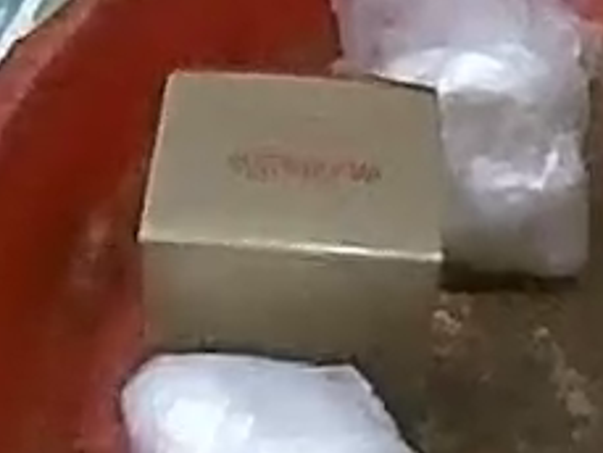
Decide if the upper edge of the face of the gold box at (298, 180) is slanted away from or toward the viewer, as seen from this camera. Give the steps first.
Normal (right, down, forward): (0.04, -0.71, -0.70)
Result: Away from the viewer.
